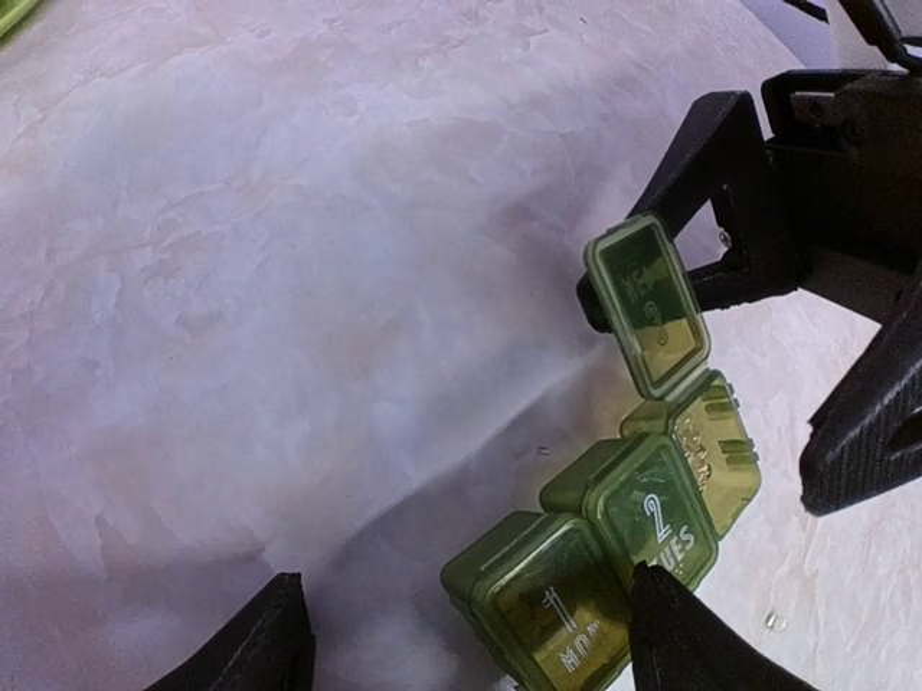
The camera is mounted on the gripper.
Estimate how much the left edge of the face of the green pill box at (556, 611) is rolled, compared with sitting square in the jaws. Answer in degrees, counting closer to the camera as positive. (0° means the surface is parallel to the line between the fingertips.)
21

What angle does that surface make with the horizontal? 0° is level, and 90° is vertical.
10°

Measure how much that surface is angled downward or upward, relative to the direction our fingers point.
Up by 37°

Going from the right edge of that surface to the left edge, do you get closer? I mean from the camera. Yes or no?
Yes

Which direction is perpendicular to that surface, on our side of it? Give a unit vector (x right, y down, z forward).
x=0.34, y=-0.19, z=-0.92

